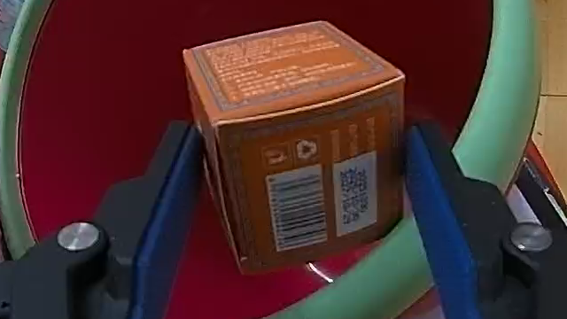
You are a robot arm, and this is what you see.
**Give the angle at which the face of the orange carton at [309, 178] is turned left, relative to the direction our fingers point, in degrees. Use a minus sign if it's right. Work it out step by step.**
Normal (right, down, forward): x=0.23, y=0.40, z=-0.89
Fingers: x=0.03, y=-0.53, z=0.85
Result: -15

